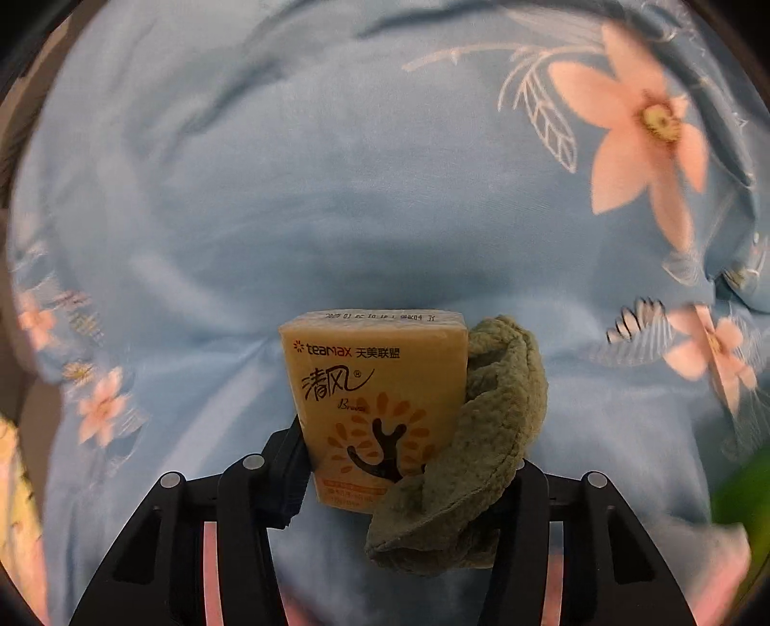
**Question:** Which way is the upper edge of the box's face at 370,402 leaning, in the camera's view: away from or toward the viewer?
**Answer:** toward the viewer

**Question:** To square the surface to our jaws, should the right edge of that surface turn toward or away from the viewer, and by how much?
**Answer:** turn it away from the viewer by 11°

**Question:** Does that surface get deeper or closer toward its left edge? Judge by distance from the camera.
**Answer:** deeper

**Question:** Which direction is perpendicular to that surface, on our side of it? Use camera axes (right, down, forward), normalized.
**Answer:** (-0.19, 0.18, -0.96)

